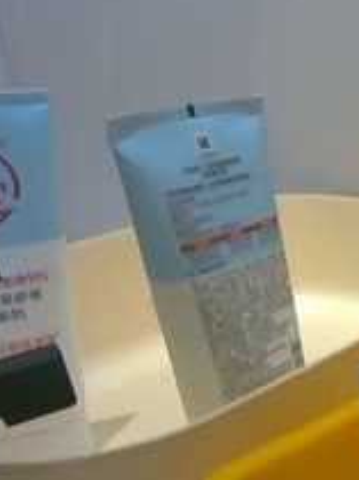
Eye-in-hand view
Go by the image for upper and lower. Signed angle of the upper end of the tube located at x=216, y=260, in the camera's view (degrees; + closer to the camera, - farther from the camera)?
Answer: 5
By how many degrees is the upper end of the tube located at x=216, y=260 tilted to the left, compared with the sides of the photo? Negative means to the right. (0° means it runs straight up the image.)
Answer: 12
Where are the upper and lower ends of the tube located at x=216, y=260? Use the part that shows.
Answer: x=184, y=101 and x=247, y=410
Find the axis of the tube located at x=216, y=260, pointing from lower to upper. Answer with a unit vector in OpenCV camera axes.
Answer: x=-0.16, y=-0.99, z=-0.06
